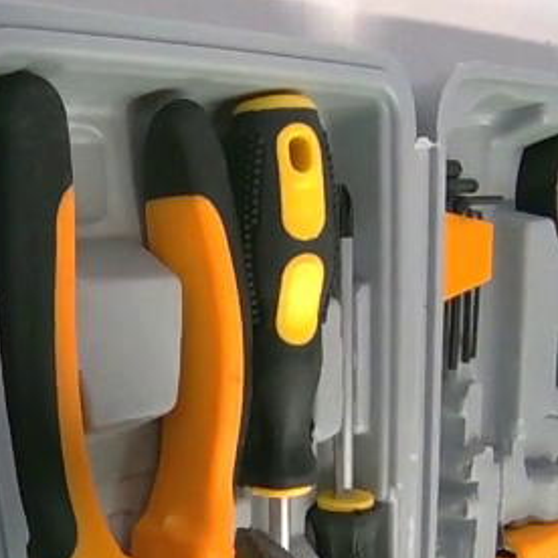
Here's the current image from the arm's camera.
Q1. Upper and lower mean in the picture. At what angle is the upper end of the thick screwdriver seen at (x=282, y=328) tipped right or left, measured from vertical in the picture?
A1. Right by 1°.

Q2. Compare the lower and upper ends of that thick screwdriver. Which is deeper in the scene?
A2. Lower.

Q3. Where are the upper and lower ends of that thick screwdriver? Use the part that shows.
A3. (x=287, y=92) and (x=277, y=546)

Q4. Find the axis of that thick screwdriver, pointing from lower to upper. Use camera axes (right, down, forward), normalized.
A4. [0.00, -0.99, -0.12]

